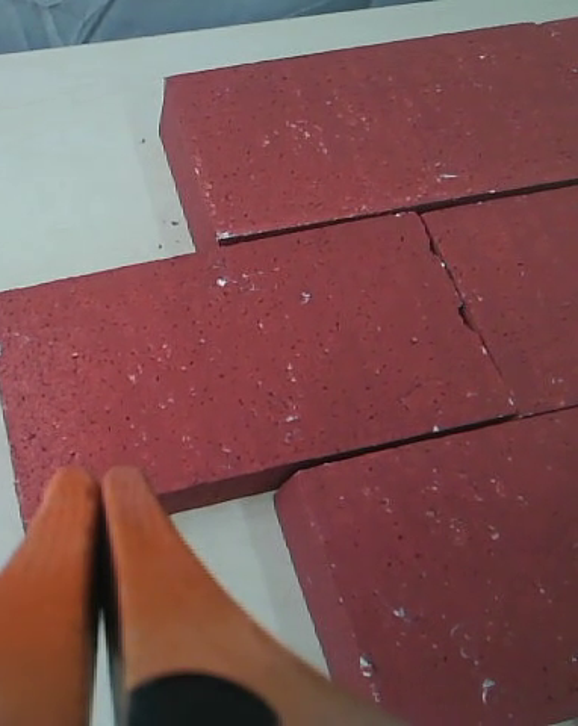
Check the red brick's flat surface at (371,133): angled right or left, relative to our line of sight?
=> right
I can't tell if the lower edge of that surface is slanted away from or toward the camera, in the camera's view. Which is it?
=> toward the camera
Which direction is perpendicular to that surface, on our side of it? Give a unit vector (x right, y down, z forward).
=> [0.23, -0.41, -0.88]
